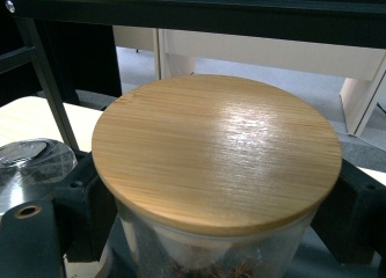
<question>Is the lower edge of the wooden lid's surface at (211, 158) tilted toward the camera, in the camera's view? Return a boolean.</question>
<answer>true</answer>
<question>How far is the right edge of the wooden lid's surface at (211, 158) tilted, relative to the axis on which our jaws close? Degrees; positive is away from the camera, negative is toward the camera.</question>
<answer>1</answer>
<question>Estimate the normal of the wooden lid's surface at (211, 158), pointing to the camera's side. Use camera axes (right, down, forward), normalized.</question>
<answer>(0.04, -0.75, -0.65)</answer>
